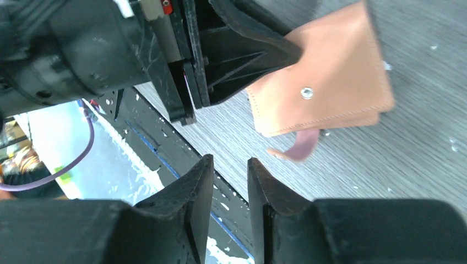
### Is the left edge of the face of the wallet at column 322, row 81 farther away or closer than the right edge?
Farther away

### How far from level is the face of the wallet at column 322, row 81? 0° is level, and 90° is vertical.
2 degrees

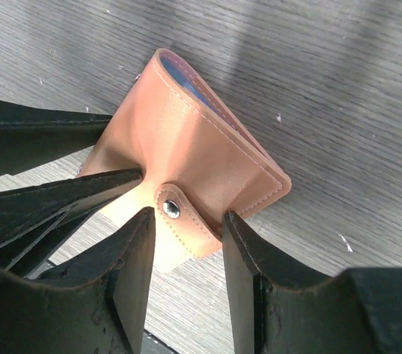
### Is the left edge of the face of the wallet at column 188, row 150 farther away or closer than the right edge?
Farther away

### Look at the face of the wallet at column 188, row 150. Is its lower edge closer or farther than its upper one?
Farther

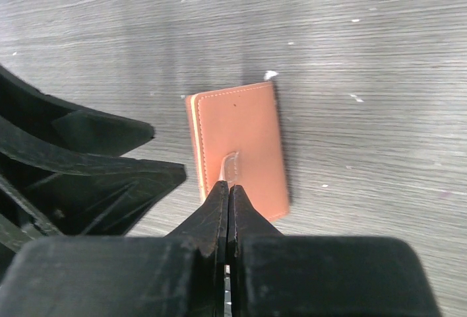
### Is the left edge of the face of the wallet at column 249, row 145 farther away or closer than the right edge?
Closer

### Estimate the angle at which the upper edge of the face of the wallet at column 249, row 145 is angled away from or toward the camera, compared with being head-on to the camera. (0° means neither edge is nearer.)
2 degrees toward

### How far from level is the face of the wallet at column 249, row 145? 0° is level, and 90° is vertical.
66 degrees

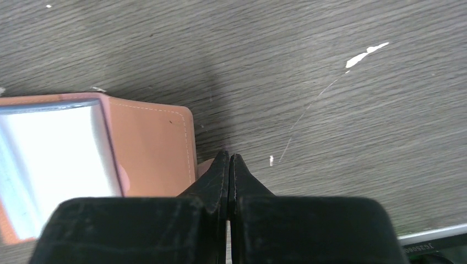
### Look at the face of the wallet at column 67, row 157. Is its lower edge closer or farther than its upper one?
Farther

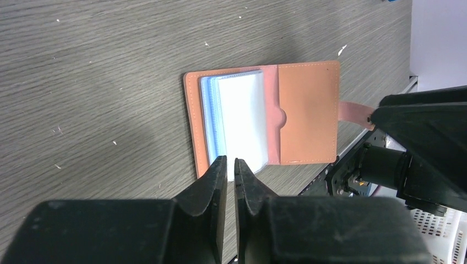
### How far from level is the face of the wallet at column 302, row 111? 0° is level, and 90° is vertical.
42 degrees

